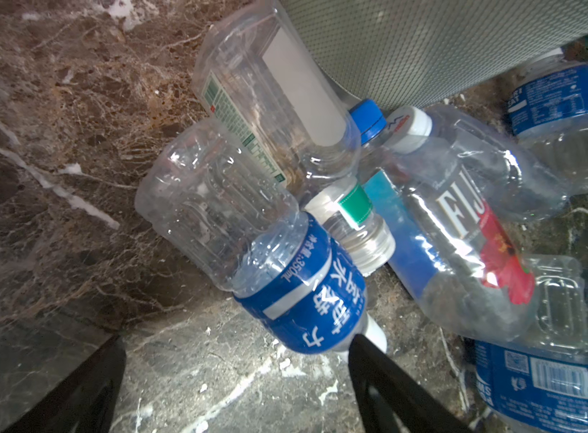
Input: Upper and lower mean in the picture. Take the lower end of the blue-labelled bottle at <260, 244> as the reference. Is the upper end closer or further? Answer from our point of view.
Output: Closer.
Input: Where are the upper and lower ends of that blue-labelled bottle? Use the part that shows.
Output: <166, 146> and <374, 362>
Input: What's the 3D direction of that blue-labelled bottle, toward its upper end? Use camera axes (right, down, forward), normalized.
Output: (-0.68, -0.69, -0.24)
